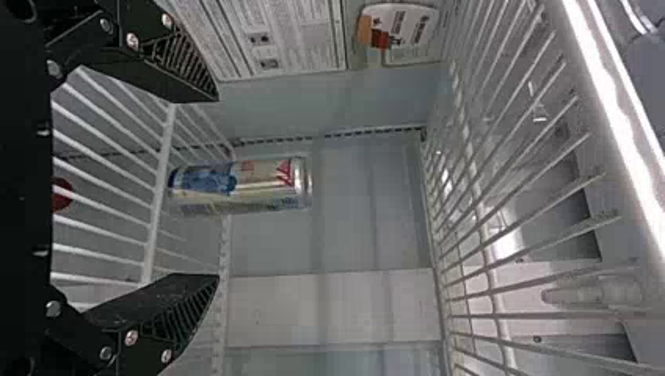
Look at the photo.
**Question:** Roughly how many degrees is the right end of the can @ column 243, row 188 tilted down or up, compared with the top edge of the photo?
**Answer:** 4° up

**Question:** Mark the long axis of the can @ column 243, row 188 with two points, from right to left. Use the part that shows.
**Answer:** column 311, row 183 and column 168, row 193

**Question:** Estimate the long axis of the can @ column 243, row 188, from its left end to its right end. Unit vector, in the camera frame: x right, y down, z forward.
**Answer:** [1.00, -0.07, -0.06]

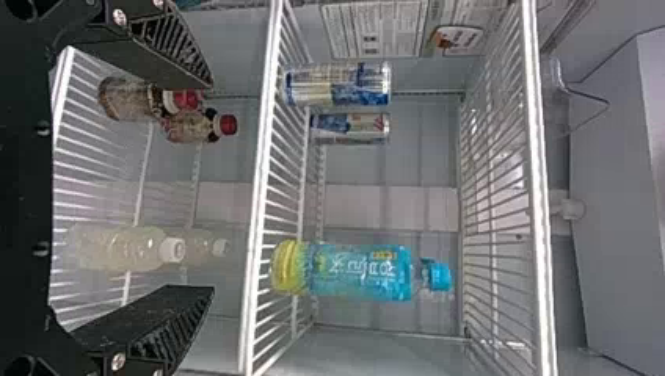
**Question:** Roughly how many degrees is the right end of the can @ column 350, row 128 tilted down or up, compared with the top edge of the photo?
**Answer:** 1° up

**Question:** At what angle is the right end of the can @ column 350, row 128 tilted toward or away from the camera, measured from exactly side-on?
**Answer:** 5° toward the camera

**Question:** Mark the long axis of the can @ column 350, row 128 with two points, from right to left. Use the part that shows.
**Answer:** column 389, row 128 and column 311, row 129

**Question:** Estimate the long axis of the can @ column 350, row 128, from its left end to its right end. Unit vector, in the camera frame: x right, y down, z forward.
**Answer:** [0.99, 0.01, -0.13]

